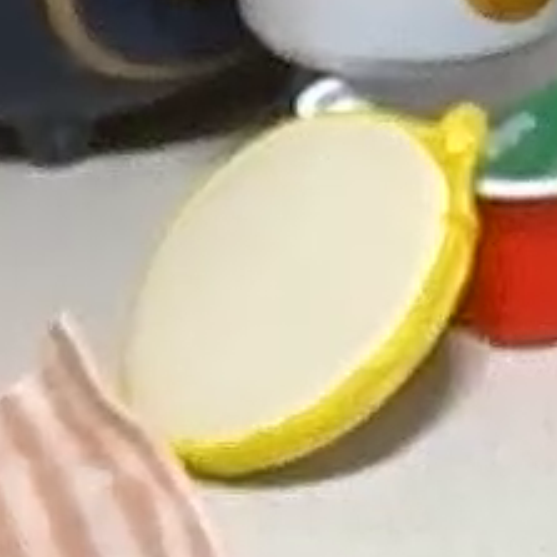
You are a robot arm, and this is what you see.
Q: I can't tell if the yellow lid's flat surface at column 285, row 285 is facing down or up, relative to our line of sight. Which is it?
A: Up.
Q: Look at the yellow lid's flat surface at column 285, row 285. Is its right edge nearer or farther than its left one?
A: Nearer.
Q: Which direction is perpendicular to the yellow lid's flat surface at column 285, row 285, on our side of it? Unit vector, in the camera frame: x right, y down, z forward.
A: x=-0.55, y=-0.55, z=-0.63
